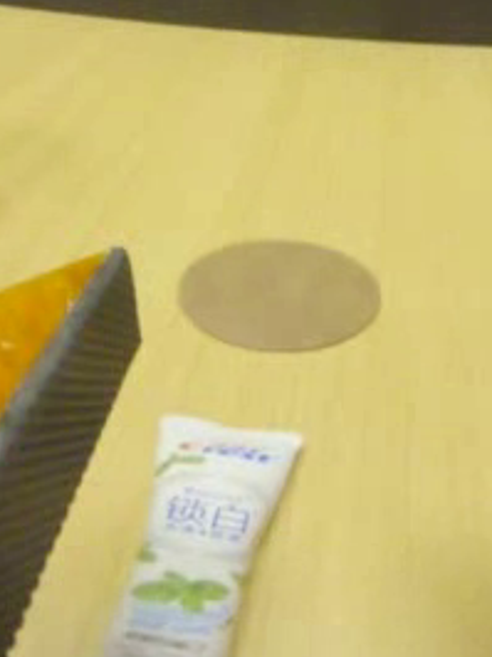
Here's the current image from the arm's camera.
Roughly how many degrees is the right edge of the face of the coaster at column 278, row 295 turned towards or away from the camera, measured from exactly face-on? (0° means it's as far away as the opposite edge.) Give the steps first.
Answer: Normal (right, down, forward): [0.00, -0.71, -0.70]
Result: 2 deg away
